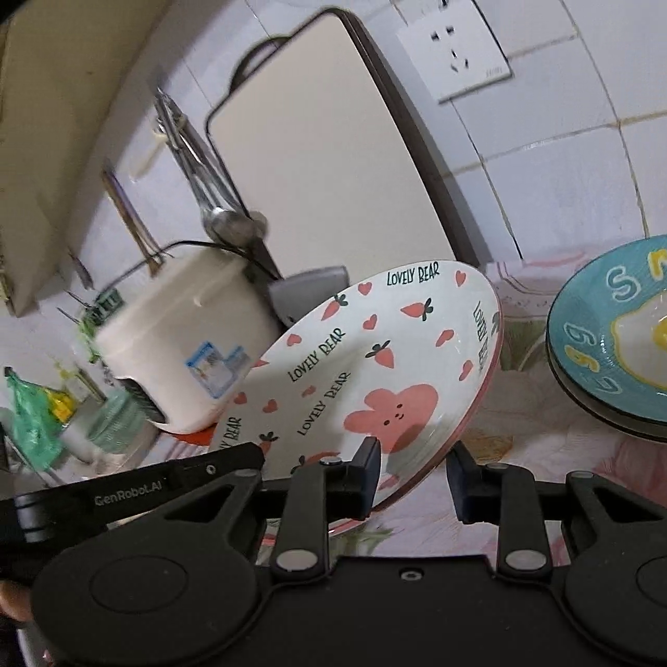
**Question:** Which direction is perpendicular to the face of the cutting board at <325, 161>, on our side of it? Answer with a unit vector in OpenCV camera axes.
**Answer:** (-0.57, 0.51, -0.64)

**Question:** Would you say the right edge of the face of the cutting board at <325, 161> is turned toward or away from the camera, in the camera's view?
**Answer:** toward

